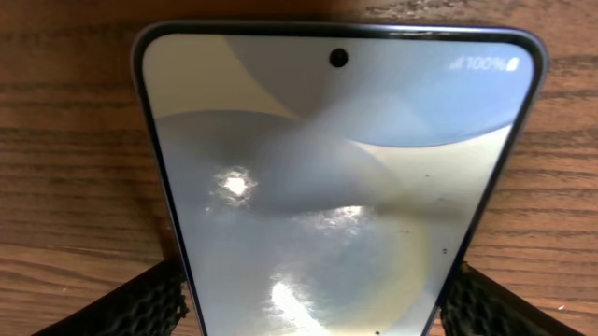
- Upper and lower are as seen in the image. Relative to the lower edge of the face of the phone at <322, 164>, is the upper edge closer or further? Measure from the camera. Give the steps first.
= Normal (right, down, forward): x=-0.02, y=0.50, z=-0.87
Result: Closer.
